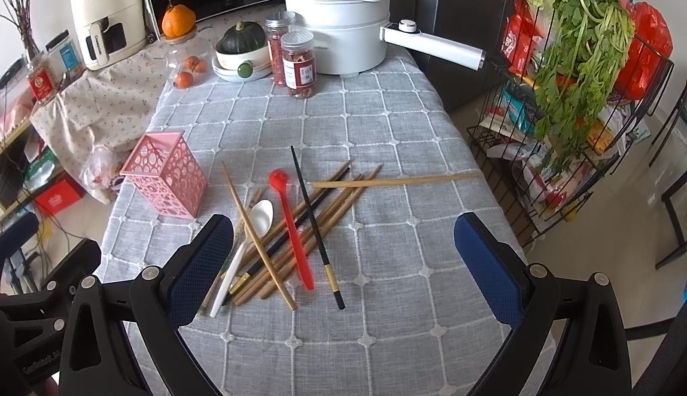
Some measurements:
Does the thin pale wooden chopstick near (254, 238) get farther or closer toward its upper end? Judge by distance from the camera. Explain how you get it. Ends: upper (221, 162); lower (295, 310)
Axis, lower to upper (right, down, forward): (-0.56, -0.69, 0.46)
Result: farther
